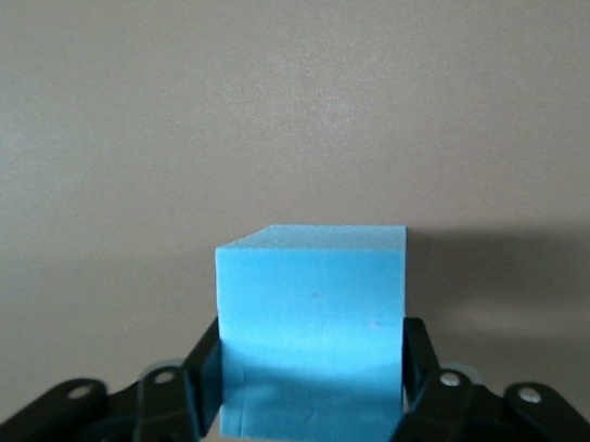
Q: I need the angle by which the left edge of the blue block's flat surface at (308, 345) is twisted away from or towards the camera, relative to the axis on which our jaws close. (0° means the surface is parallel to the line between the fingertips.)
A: 6 deg away from the camera.
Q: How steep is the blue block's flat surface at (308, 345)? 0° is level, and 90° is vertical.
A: 3 deg.
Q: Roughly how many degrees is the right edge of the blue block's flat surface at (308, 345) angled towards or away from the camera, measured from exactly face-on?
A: 12 deg towards the camera.
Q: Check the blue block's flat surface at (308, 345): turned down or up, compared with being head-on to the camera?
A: Down.
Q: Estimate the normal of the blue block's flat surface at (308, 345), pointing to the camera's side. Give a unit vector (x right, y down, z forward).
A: [-0.22, 0.11, -0.97]
